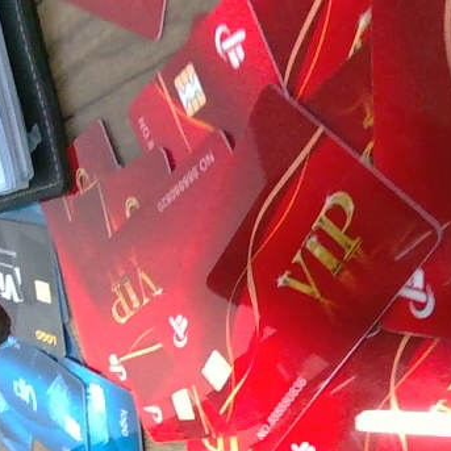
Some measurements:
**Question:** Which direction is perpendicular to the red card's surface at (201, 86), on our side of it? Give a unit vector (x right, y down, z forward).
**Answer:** x=-0.72, y=0.12, z=-0.69

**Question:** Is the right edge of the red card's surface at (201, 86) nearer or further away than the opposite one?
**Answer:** Nearer

